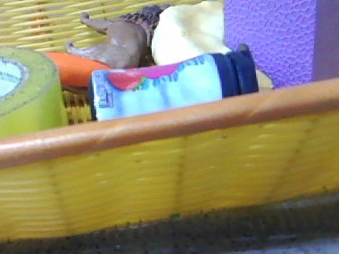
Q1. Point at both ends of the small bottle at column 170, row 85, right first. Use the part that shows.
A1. column 256, row 68 and column 89, row 101

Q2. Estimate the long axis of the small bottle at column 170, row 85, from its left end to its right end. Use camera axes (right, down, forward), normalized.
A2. [0.98, -0.17, 0.08]

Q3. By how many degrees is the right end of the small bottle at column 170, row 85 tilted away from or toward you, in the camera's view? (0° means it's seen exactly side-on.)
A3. 6° away

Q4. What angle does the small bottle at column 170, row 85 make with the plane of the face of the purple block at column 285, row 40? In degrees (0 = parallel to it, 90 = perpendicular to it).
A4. 49°

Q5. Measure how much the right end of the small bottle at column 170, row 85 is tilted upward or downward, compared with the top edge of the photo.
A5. 11° up

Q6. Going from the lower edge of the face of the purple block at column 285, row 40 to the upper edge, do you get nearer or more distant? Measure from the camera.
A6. nearer

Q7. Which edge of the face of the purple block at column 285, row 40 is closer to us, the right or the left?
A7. right

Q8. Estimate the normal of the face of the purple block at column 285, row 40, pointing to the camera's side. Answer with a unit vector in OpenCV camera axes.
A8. [-0.64, 0.39, -0.66]

